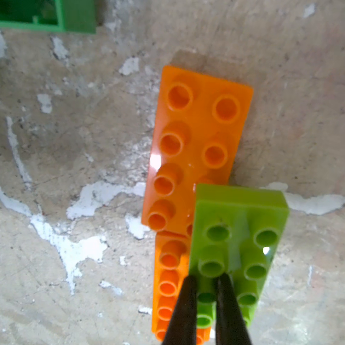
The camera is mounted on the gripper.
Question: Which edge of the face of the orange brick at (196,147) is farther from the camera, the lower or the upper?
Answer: Lower

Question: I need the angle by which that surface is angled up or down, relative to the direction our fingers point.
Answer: 6 degrees up

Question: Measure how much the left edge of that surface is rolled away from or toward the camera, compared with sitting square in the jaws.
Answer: 4 degrees away

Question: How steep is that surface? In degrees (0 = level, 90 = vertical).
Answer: 2 degrees

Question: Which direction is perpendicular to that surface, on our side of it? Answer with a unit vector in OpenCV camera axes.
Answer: (-0.20, 0.42, -0.88)

